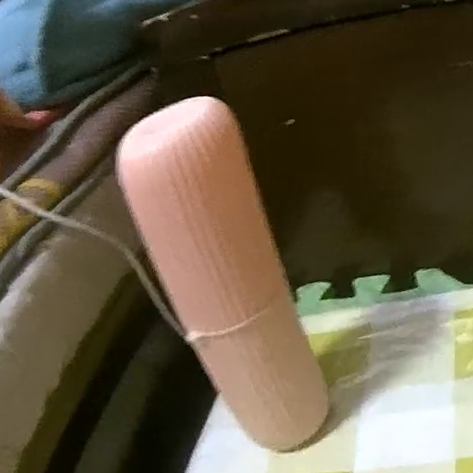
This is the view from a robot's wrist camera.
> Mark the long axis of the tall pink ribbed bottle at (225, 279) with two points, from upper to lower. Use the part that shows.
(164, 107) and (304, 445)
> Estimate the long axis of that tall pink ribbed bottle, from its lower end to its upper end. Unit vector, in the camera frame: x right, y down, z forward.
x=-0.34, y=-0.83, z=-0.44
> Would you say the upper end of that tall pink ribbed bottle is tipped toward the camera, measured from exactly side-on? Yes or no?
yes
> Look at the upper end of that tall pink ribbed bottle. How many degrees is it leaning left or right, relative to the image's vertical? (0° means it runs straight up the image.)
left by 22 deg
